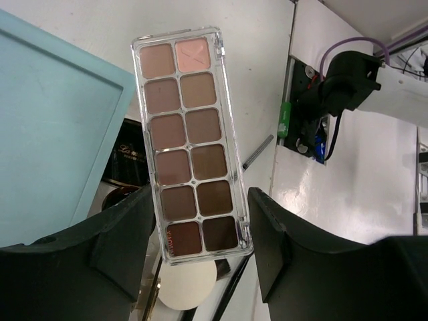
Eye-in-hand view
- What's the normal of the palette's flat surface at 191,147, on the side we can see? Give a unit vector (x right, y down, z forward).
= (0.01, -0.04, -1.00)
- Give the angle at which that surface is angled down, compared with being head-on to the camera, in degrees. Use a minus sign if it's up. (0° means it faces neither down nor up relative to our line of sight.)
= -5
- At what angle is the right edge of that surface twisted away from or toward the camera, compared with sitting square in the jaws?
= Away from the camera by 1°.
